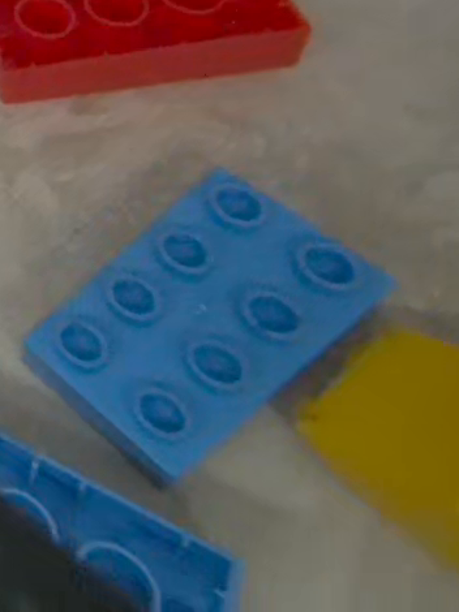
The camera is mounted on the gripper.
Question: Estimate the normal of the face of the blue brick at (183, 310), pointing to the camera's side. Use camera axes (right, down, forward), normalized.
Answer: [0.10, -0.36, -0.93]

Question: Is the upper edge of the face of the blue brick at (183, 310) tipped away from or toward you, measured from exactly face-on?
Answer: away

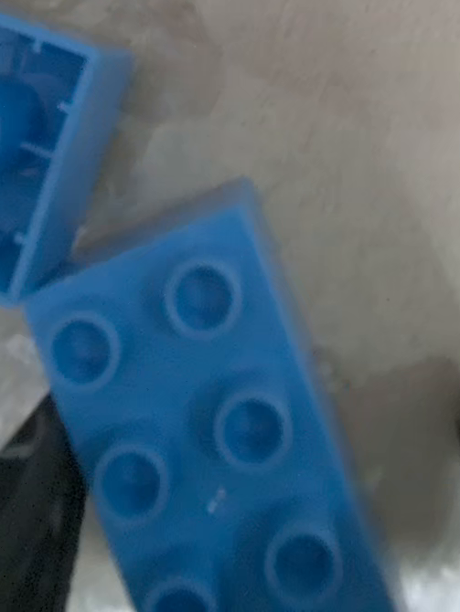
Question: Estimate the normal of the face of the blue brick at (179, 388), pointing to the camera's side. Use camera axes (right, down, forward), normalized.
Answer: [-0.07, 0.34, -0.94]

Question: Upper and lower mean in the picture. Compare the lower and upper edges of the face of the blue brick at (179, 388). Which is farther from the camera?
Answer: lower

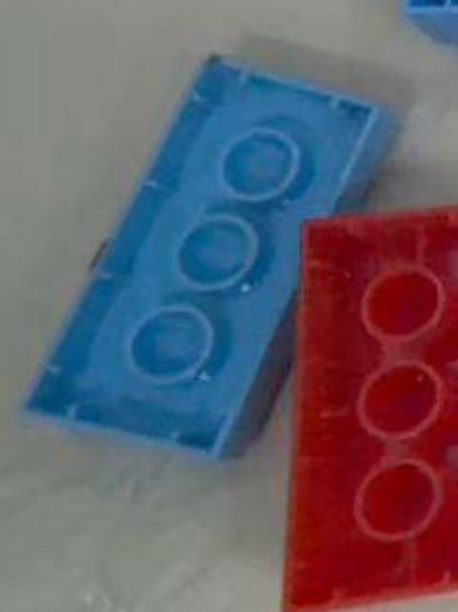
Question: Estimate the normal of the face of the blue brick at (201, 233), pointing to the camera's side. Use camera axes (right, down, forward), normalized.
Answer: [-0.32, -0.13, -0.94]

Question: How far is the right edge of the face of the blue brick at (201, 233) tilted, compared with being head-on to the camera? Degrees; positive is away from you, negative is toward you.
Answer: -20

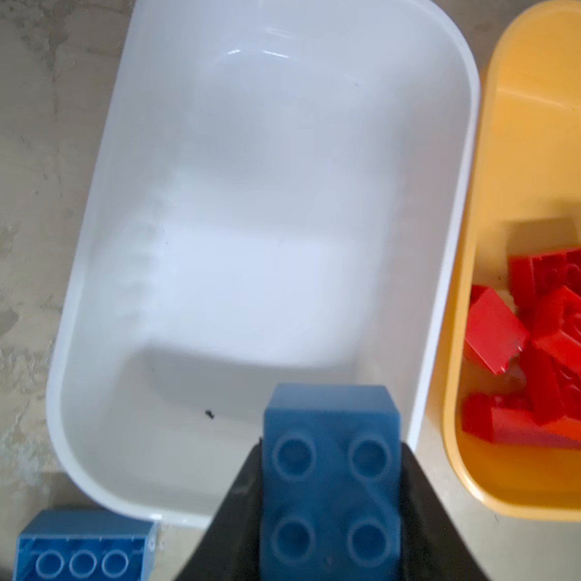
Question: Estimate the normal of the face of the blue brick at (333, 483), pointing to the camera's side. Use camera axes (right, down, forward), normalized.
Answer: [-0.09, -0.10, -0.99]

